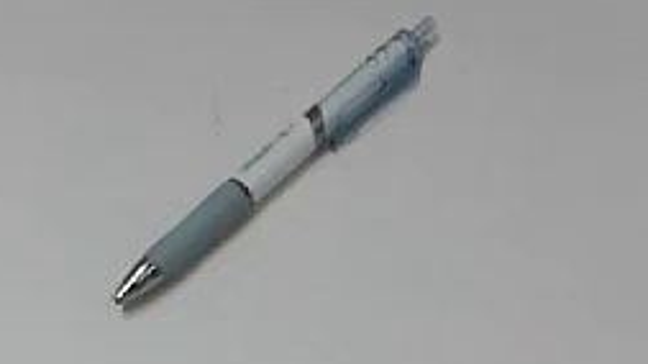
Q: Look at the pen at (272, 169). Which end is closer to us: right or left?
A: left
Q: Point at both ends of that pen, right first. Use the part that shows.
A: (439, 28) and (114, 302)
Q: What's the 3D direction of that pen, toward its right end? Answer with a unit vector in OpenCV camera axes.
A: [0.68, -0.57, 0.47]
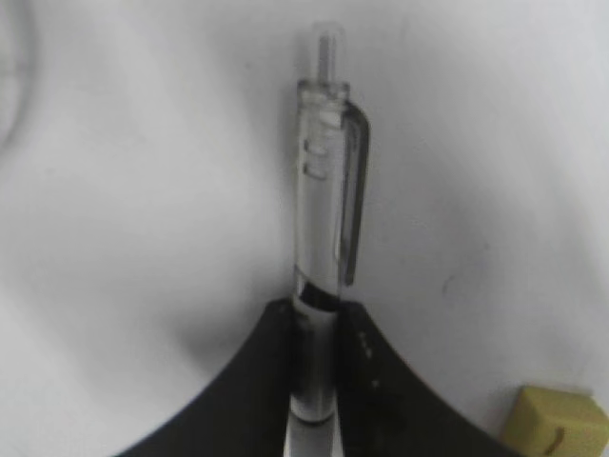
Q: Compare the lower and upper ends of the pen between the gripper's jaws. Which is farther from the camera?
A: lower
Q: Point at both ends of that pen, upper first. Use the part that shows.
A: (336, 23) and (312, 423)
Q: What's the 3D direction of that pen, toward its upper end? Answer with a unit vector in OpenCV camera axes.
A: [0.05, -0.95, -0.32]
